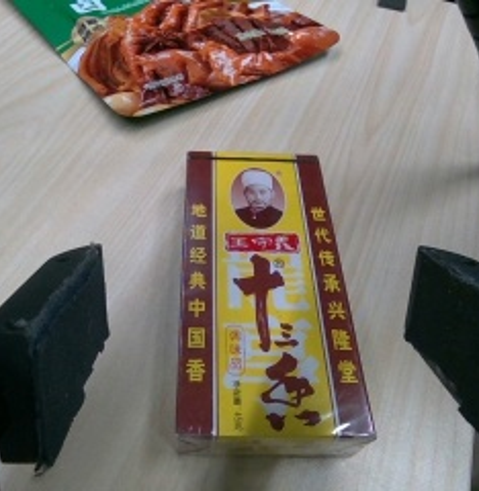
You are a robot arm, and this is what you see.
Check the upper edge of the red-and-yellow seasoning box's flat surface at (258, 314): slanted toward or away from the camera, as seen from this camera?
Away

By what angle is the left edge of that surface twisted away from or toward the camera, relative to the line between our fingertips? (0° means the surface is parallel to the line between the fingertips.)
3° toward

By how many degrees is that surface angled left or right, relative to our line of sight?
8° right

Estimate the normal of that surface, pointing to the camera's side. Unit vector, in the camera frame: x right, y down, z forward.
[0.09, -0.60, -0.80]

